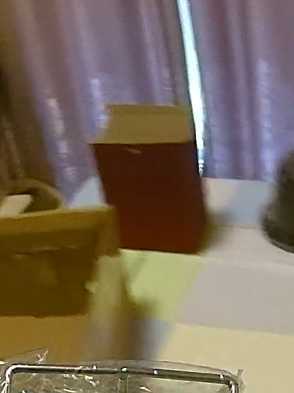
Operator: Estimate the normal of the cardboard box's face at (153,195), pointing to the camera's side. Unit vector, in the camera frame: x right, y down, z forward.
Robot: [-0.20, 0.56, -0.80]
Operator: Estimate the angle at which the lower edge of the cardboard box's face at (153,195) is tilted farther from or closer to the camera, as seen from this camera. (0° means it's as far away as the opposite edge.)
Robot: 35° farther.
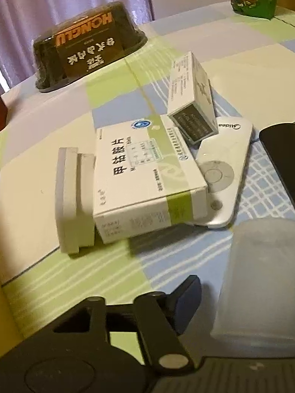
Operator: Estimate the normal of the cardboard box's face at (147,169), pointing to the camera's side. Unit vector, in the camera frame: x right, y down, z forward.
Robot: [-0.17, -0.76, -0.63]
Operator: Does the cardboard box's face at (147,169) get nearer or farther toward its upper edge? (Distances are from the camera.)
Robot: Farther.
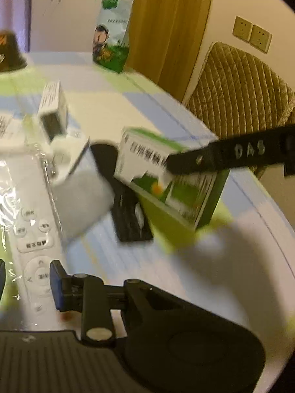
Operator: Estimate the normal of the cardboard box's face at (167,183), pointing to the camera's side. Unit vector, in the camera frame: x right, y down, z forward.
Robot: [-0.58, 0.18, -0.79]
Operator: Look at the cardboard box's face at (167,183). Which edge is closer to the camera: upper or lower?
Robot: Upper.
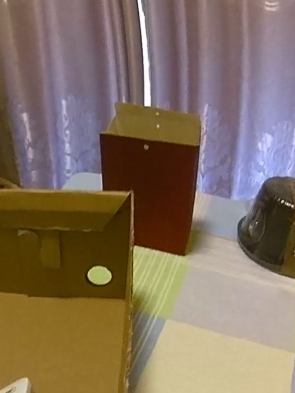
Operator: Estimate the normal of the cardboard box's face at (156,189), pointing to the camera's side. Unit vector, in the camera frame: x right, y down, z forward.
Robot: [-0.13, 0.50, -0.86]
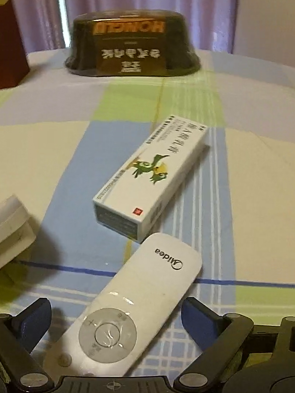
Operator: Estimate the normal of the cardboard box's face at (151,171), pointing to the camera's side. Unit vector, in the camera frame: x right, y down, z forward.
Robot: [0.03, -0.65, -0.76]
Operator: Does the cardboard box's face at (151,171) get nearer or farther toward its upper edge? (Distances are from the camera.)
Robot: Farther.
